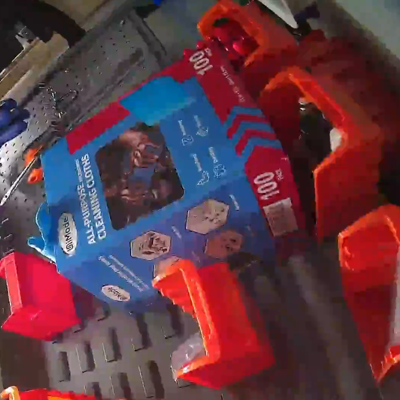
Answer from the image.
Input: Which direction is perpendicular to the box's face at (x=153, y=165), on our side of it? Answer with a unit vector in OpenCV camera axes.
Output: (-0.32, -0.50, -0.80)
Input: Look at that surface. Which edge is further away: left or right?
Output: left
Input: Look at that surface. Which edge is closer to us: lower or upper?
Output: lower
